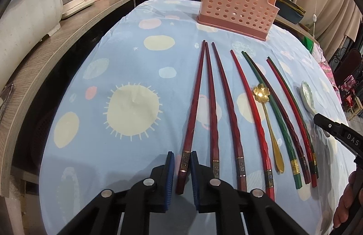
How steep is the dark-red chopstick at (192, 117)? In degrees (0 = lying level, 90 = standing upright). 1 degree.
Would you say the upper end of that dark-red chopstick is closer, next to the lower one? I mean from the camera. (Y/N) N
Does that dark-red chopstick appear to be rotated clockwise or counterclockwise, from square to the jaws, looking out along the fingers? Clockwise.
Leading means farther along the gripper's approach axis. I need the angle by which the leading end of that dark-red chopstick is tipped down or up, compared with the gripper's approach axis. 46 degrees up.
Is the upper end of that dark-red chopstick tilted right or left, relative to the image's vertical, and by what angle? 9 degrees right.
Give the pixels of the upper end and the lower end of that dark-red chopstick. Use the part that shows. (204, 40) and (178, 194)
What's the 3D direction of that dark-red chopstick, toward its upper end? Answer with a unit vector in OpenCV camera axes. (0.18, -0.85, 0.49)
